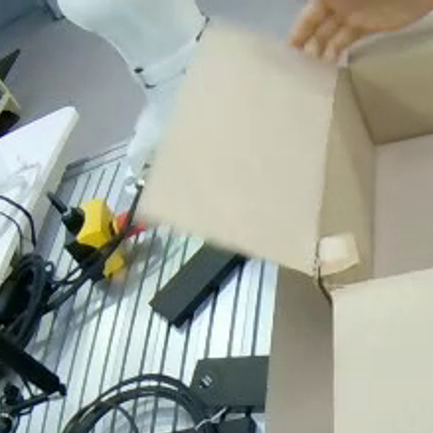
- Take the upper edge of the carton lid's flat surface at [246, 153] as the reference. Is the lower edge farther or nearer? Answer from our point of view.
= Nearer
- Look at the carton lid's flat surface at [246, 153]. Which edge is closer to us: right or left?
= Left
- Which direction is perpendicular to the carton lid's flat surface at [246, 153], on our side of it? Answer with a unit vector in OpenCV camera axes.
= [0.31, -0.65, -0.69]
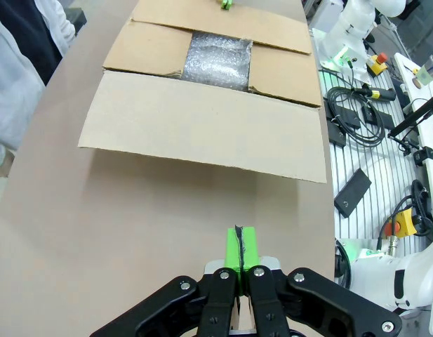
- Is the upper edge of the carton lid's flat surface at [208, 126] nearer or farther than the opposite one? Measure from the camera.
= Farther
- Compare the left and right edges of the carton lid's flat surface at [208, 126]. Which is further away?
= Right
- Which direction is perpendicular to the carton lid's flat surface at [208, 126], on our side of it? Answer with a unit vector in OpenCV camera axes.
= [0.18, -0.39, -0.90]
